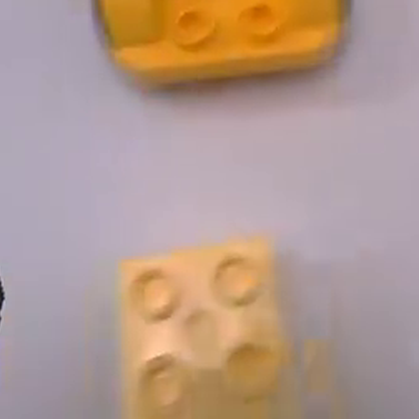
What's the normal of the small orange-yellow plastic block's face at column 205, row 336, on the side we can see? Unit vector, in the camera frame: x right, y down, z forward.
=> [-0.06, -0.20, -0.98]
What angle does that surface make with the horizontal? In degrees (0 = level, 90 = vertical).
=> 1 degree
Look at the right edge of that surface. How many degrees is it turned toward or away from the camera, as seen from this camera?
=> toward by 4 degrees
